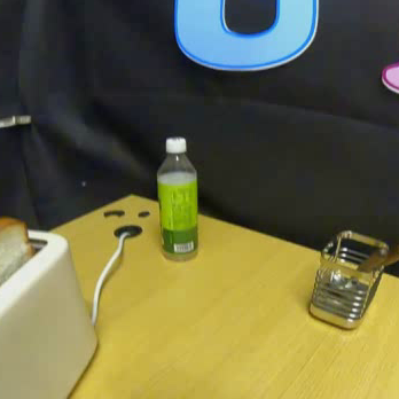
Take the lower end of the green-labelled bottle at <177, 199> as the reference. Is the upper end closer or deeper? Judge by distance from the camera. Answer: closer
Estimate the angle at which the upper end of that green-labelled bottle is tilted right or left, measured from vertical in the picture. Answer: 1 degree left
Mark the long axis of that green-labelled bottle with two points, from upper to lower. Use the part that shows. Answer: <177, 138> and <179, 260>
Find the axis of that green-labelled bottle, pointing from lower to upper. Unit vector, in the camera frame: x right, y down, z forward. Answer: x=0.00, y=-0.97, z=-0.23
